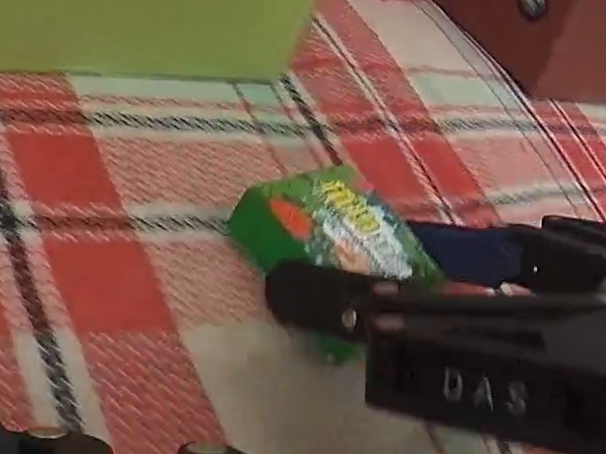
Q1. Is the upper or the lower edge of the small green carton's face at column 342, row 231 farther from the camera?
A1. the upper edge

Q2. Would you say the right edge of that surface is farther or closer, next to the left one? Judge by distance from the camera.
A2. farther

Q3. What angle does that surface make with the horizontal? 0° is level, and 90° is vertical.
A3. 1°

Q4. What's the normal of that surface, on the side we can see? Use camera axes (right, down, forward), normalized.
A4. x=0.46, y=-0.66, z=-0.59

